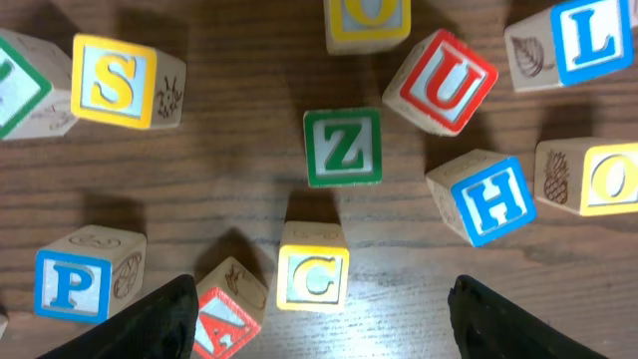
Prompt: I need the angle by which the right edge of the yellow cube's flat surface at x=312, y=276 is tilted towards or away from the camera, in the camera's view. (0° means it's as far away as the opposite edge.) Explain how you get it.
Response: Normal (right, down, forward): x=0.05, y=0.20, z=-0.98
Result: 2 degrees away

